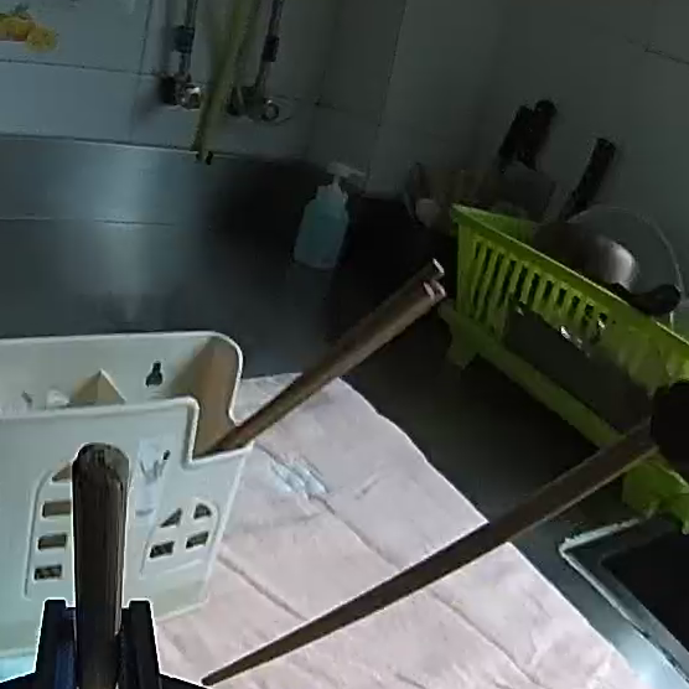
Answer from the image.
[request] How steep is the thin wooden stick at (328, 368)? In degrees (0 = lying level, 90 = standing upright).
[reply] 58 deg.
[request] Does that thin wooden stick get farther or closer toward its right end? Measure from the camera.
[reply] Closer.
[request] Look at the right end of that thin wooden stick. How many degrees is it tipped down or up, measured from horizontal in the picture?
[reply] Up by 39 deg.
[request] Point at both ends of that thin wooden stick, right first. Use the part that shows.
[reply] (445, 273) and (209, 461)
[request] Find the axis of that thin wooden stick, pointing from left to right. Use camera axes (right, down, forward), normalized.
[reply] (0.74, -0.59, -0.31)
